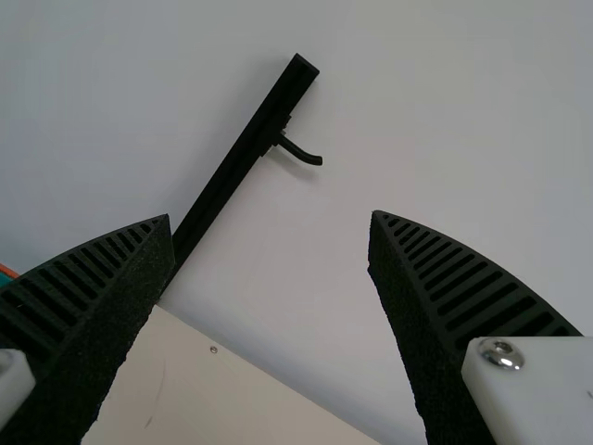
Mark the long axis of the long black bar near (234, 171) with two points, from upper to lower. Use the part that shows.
(312, 65) and (157, 278)
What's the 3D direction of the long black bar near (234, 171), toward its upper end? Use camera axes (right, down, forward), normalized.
x=0.61, y=-0.72, z=-0.32
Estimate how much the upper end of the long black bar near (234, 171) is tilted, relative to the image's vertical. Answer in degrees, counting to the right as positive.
36
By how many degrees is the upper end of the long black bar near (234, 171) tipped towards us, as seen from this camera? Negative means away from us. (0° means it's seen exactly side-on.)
21
